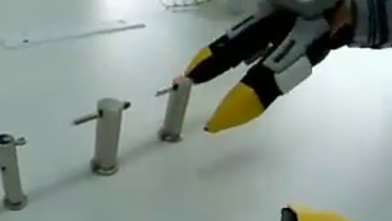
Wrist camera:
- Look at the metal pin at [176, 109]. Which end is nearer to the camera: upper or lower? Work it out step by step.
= Ends: upper [183, 76]; lower [168, 141]
Axis, lower to upper (right, down, forward): [0.22, -0.86, -0.45]
Result: upper
